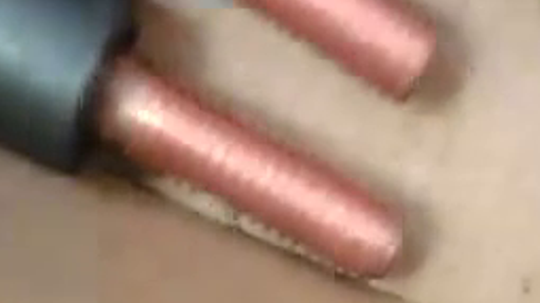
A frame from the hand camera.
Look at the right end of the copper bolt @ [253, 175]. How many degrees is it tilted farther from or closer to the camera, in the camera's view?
Farther by 1 degree.
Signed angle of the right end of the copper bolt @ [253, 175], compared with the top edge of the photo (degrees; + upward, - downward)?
-28
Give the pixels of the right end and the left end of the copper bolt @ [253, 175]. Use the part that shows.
[400, 254] and [97, 91]
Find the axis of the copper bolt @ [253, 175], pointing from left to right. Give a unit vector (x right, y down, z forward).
[0.89, 0.46, 0.02]
